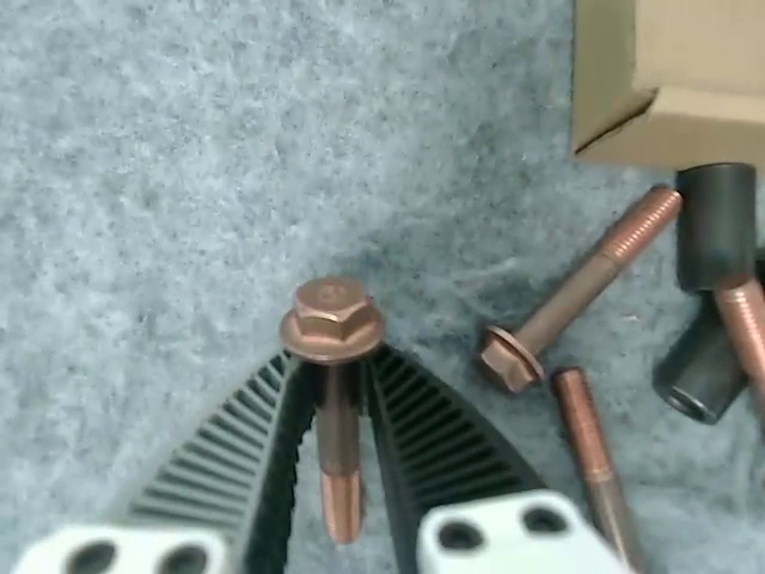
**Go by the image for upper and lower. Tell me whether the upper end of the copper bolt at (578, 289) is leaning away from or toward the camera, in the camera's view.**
away

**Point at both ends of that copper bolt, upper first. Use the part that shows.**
(675, 190) and (491, 378)

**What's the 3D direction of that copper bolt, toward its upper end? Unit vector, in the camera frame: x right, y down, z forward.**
[0.72, -0.66, 0.23]

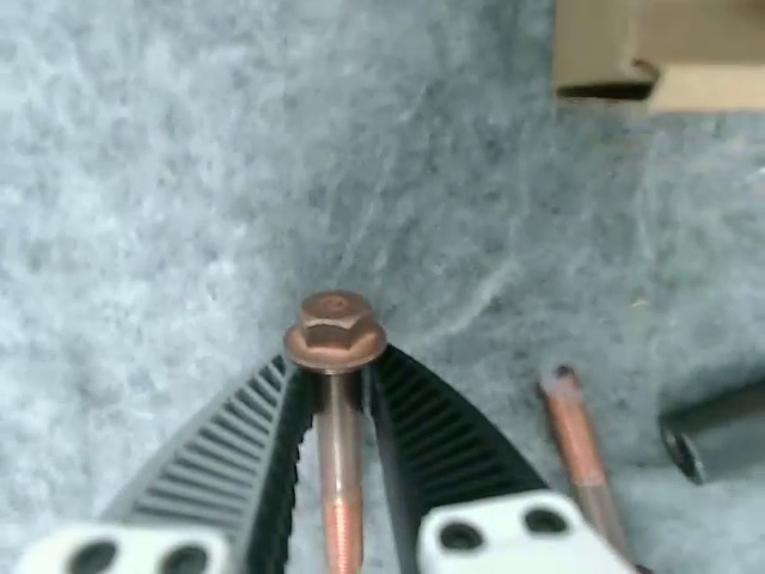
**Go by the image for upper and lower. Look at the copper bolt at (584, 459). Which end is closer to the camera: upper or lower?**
upper

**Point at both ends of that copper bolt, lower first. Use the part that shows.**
(617, 564) and (554, 367)

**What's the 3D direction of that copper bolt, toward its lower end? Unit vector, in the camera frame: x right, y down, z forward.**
[0.33, 0.93, 0.14]

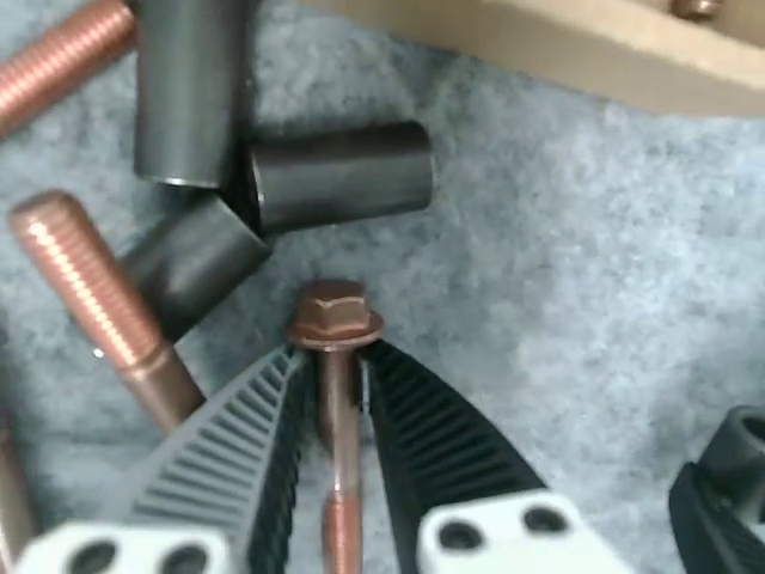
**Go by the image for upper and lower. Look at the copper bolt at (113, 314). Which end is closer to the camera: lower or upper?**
upper

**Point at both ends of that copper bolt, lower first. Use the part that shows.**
(186, 421) and (34, 197)

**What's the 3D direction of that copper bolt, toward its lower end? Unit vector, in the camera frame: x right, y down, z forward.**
[0.25, 0.80, 0.54]

